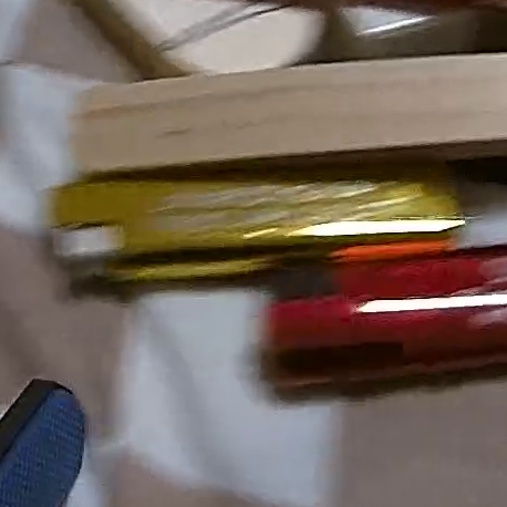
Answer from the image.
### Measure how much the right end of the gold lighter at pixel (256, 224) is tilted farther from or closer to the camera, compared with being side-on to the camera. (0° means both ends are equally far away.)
5° closer

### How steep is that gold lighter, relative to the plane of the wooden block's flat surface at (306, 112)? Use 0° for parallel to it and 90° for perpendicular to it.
3°

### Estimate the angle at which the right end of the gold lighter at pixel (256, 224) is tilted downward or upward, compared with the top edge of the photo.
4° up

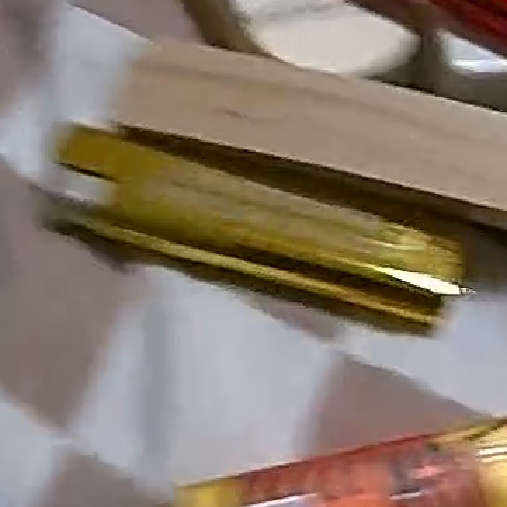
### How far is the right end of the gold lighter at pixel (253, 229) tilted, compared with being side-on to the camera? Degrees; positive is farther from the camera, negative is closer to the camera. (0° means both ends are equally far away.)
-8

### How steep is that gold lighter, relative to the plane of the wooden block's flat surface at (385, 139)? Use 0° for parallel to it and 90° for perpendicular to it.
6°

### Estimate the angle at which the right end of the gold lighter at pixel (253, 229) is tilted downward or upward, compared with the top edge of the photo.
17° down

